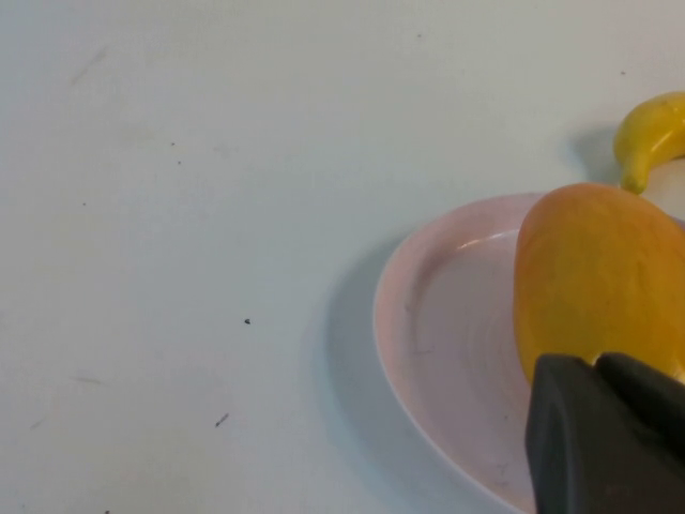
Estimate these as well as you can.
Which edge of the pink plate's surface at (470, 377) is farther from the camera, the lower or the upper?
The upper edge

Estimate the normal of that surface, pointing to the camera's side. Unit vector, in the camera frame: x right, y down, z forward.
[0.04, -0.74, -0.67]

